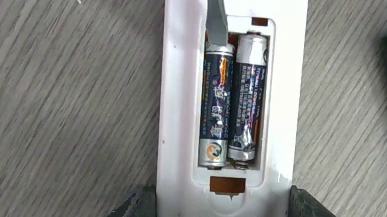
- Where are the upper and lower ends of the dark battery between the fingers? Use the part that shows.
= [220, 43] and [211, 168]
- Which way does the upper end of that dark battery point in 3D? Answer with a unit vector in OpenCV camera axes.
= x=0.06, y=-1.00, z=-0.05
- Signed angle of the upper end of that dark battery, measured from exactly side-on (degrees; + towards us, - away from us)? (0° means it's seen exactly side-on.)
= 2
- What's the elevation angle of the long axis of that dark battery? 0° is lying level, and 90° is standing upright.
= 0°
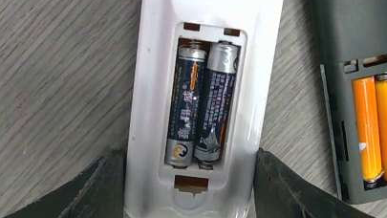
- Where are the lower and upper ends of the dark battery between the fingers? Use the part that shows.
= [204, 168] and [225, 43]
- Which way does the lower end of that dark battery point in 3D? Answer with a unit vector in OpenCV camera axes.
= x=-0.15, y=0.96, z=0.23
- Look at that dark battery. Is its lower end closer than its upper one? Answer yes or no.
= no
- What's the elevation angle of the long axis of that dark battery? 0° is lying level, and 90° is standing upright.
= 3°
